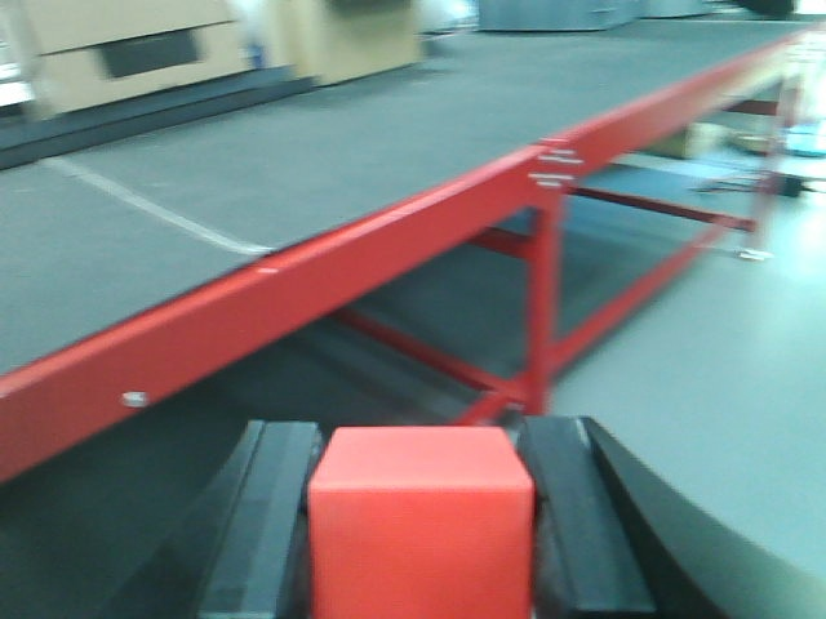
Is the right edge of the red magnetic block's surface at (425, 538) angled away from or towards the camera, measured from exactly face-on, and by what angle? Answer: away by 1°
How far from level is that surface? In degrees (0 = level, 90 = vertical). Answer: 71°
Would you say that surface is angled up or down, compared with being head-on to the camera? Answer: down
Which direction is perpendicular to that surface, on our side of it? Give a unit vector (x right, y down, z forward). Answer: [0.00, 0.21, -0.98]
